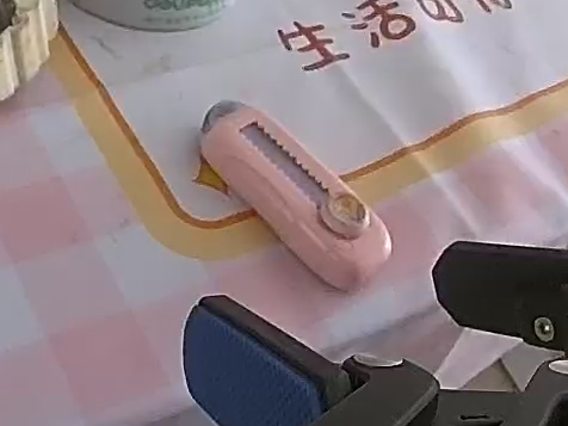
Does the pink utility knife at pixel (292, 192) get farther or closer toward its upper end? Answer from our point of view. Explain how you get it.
Ends: upper (210, 109); lower (373, 277)
Axis, lower to upper (right, down, forward): (-0.66, -0.67, 0.34)
Result: Farther.
